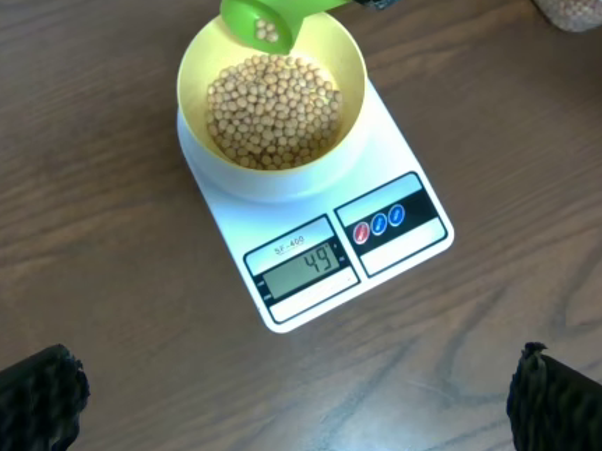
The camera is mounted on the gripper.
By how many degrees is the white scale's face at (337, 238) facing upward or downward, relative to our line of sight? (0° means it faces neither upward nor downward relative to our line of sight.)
up by 5 degrees
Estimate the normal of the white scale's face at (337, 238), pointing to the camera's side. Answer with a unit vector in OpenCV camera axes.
(0.05, -0.12, -0.99)
